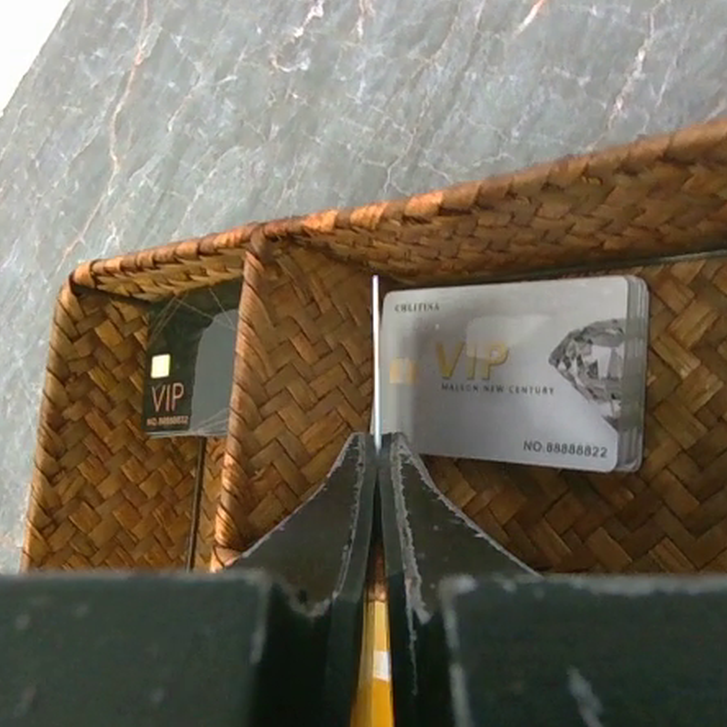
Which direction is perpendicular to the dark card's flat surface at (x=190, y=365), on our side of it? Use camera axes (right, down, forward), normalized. x=-0.64, y=-0.17, z=-0.75
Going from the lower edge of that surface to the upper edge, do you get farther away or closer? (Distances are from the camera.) farther away
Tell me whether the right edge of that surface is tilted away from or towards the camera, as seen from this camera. towards
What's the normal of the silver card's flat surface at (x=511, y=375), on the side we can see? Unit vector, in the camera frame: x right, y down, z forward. x=-0.62, y=-0.16, z=-0.77
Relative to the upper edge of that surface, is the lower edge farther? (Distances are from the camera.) no
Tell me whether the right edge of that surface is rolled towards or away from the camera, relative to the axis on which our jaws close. towards
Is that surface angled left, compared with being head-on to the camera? yes
